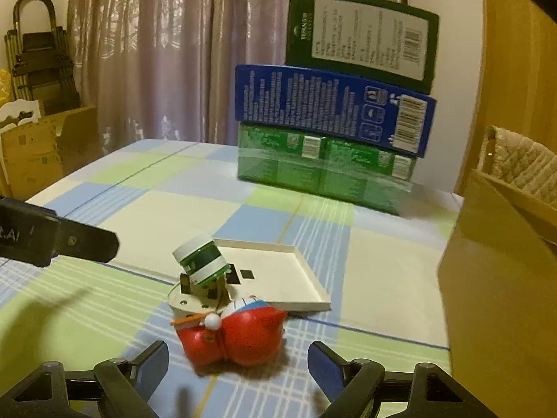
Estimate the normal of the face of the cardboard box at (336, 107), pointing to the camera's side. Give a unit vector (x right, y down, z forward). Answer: [-0.25, 0.41, -0.88]
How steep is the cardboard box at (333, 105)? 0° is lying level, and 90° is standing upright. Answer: 1°
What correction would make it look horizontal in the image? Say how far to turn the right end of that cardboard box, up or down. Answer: turn it 12° up
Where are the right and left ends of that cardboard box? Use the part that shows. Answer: (430, 133) and (234, 91)
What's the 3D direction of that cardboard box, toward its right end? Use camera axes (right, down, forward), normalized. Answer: [0.96, 0.22, -0.17]
